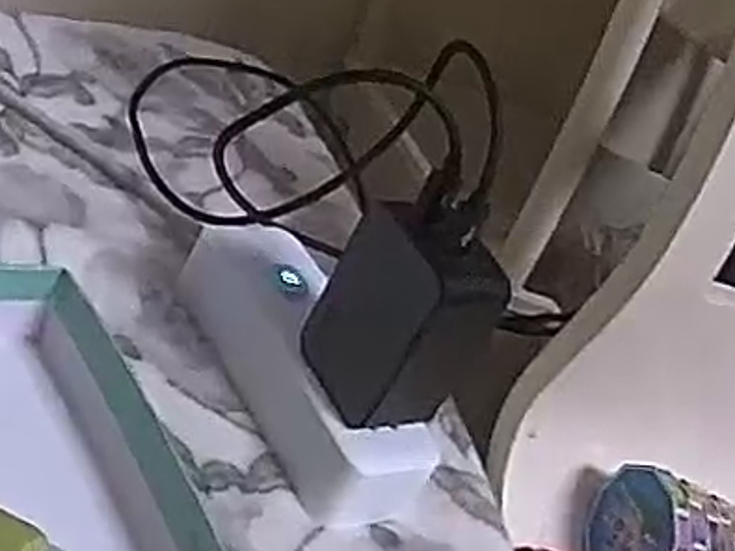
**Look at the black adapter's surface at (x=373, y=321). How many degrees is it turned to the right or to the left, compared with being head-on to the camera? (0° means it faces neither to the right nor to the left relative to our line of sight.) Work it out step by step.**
Normal (right, down, forward): (-0.69, 0.05, -0.72)
Result: 44° to the left

